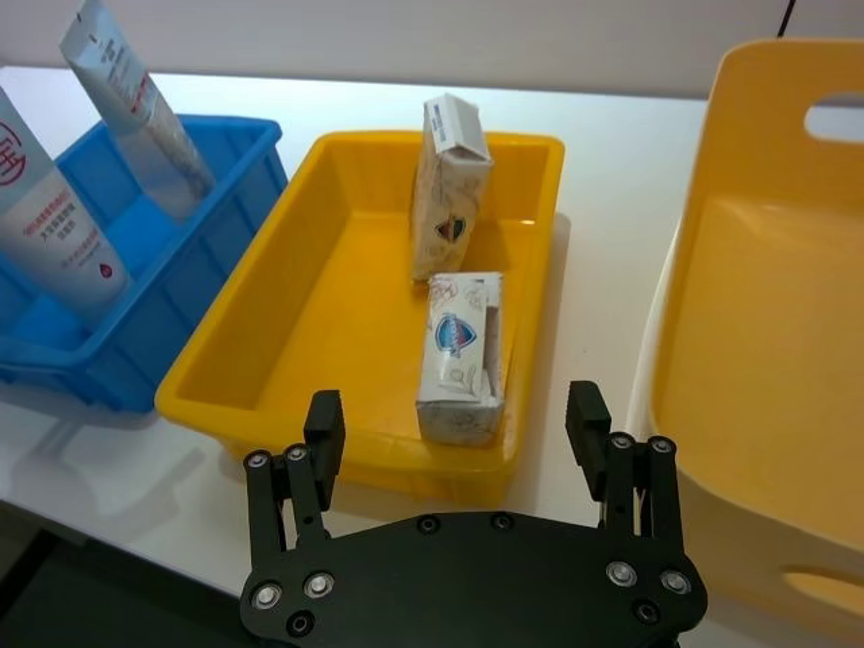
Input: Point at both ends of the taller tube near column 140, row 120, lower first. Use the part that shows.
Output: column 198, row 213 and column 68, row 5
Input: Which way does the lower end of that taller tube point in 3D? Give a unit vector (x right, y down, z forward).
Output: [0.07, 0.53, 0.85]
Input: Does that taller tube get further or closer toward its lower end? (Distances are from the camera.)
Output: further
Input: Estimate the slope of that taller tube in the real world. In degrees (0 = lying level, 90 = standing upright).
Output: 83 degrees
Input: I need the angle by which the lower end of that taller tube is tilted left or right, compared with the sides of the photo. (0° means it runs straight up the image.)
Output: 32 degrees right
